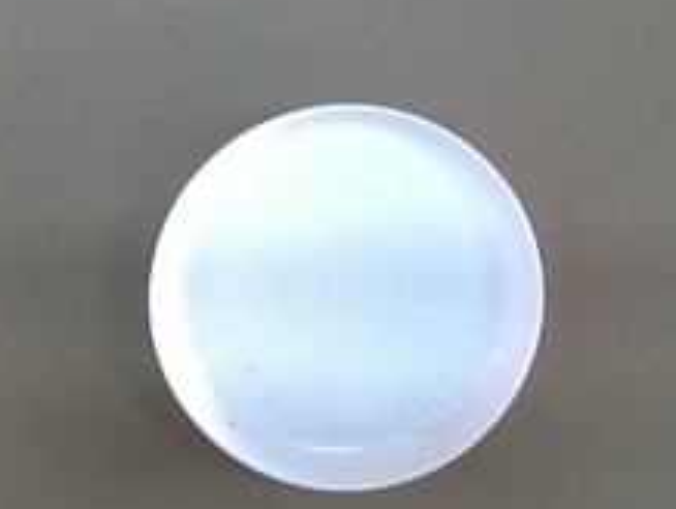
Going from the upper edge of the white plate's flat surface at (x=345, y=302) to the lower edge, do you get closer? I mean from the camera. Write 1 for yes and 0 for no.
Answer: 0
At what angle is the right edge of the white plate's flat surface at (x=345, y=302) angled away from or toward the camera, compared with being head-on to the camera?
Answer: 4° away from the camera.
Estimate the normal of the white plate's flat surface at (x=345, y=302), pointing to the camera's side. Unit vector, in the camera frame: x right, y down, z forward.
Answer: (0.07, 0.17, -0.98)
